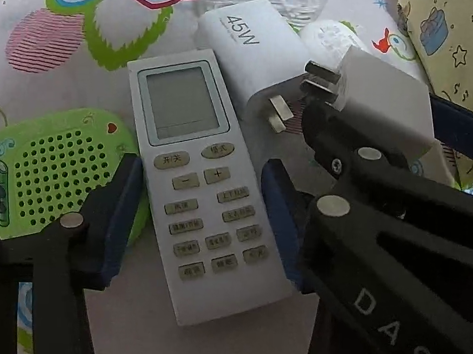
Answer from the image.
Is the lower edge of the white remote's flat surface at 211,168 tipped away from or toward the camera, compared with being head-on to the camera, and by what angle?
toward by 19°
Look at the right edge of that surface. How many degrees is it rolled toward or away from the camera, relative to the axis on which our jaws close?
0°
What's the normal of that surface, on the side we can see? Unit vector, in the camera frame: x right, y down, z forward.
[0.12, -0.30, -0.95]
